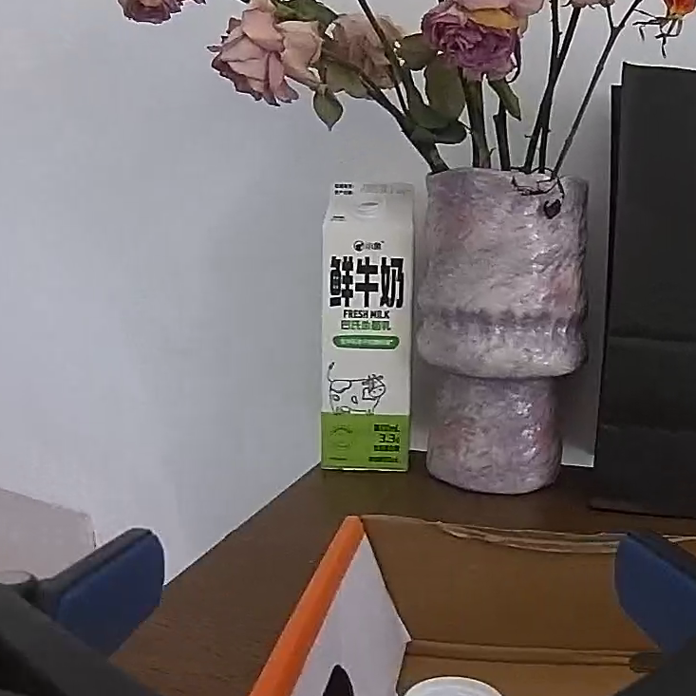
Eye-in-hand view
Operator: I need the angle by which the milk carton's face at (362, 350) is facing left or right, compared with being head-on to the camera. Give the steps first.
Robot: Normal (right, down, forward): (-0.11, 0.15, -0.98)
Result: Left by 5 degrees.
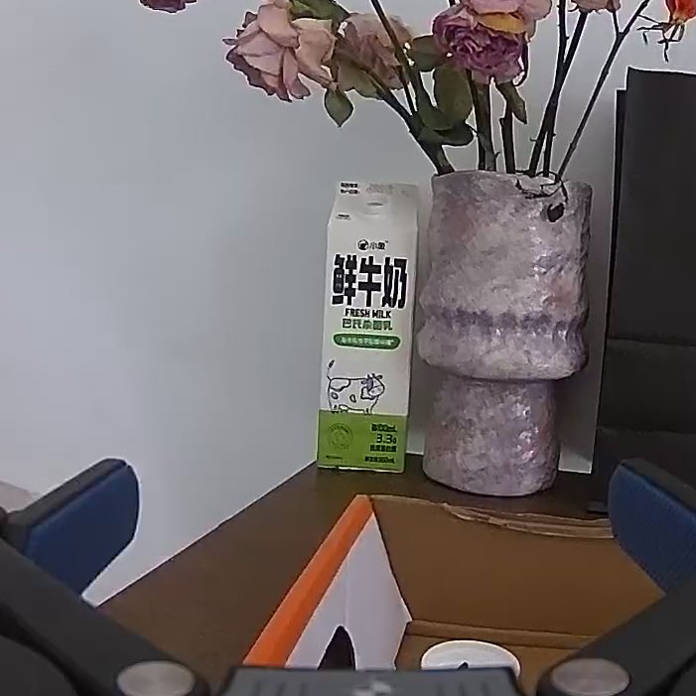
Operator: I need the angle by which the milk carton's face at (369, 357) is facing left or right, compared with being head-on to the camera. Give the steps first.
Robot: Normal (right, down, forward): (-0.11, 0.12, -0.99)
Result: Left by 5 degrees.
